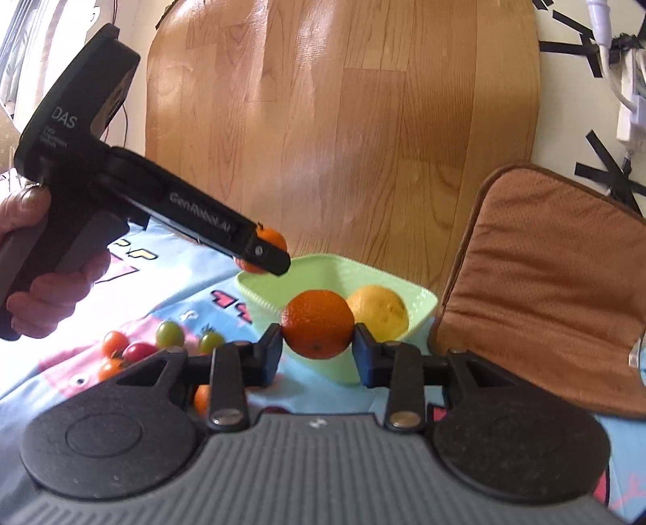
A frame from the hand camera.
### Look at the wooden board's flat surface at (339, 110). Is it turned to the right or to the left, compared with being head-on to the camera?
left

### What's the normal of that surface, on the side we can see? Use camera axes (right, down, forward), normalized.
x=-0.46, y=0.33, z=-0.83

